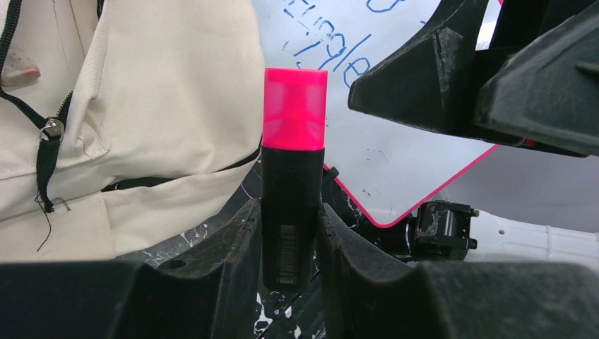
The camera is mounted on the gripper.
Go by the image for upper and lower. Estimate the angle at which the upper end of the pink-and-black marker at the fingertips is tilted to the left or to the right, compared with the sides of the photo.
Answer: To the right by 3°
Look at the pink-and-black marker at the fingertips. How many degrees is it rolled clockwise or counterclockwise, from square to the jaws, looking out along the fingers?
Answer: Clockwise by 4°
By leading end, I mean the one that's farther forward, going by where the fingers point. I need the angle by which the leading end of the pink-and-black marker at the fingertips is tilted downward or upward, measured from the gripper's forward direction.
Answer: Upward by 55°
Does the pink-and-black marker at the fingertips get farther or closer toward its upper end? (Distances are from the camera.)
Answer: Closer
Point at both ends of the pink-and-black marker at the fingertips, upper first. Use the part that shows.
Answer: [298, 69] and [284, 290]
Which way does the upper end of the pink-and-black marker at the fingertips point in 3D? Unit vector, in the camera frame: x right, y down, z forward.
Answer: (0.06, -0.97, -0.24)
